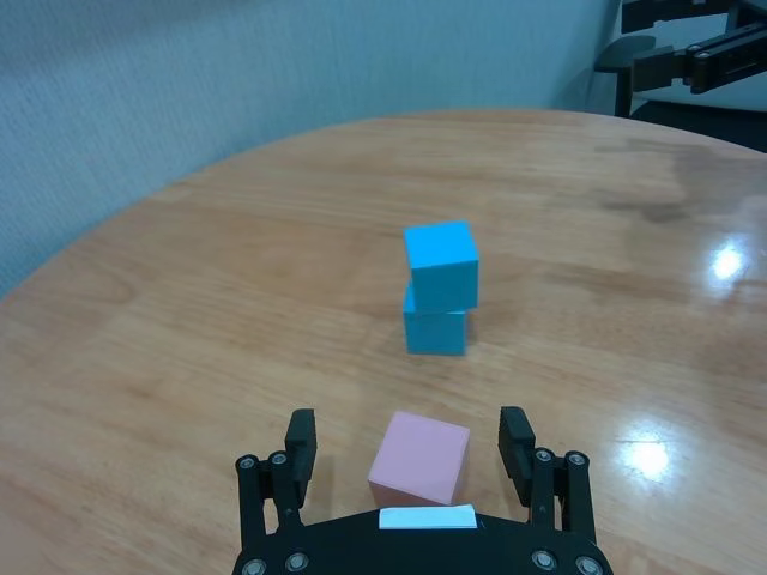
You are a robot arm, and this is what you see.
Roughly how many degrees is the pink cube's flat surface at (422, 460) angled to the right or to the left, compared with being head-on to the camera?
4° left

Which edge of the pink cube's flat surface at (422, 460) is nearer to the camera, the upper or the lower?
Lower

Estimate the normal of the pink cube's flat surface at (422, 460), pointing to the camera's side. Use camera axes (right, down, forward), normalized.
(-0.12, -0.75, -0.65)

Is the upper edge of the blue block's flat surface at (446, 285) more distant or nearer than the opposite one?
Nearer

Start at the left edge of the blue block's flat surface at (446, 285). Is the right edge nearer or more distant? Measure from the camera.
More distant

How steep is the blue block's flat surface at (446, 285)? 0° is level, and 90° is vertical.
90°

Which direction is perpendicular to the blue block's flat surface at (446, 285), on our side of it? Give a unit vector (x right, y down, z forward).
(0.07, 0.65, -0.76)

